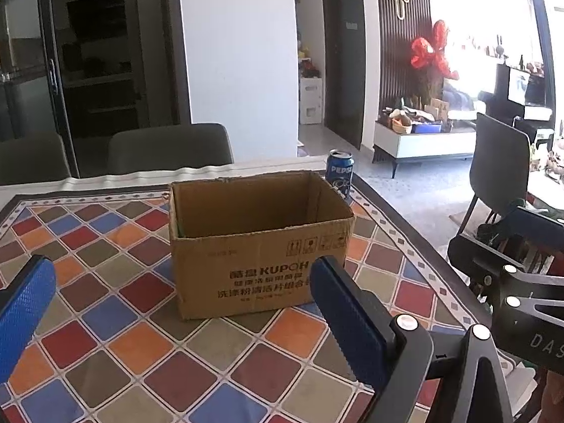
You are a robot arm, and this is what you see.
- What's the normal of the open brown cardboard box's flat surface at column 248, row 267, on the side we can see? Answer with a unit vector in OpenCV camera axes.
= x=0.29, y=0.54, z=-0.79
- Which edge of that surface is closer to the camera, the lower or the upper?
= upper
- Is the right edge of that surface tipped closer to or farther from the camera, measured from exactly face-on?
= farther
